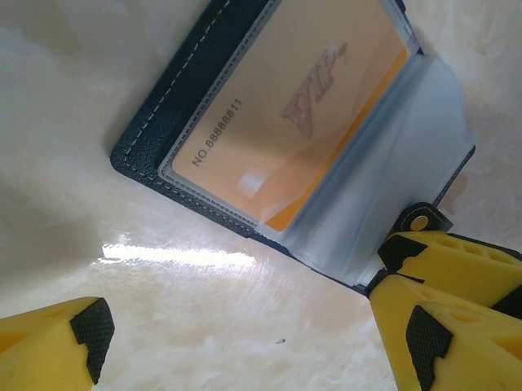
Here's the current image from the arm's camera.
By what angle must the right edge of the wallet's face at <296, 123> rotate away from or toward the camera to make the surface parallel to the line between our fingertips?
Turn it toward the camera by 24 deg
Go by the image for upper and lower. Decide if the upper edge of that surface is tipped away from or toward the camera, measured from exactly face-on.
Toward the camera
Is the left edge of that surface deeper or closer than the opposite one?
Closer
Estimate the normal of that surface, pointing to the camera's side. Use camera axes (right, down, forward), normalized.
x=0.42, y=0.32, z=-0.85
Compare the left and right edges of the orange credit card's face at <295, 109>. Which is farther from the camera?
The right edge
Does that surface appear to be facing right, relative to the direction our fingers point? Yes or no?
Yes
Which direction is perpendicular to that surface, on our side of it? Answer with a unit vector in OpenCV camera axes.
x=0.44, y=0.34, z=-0.83
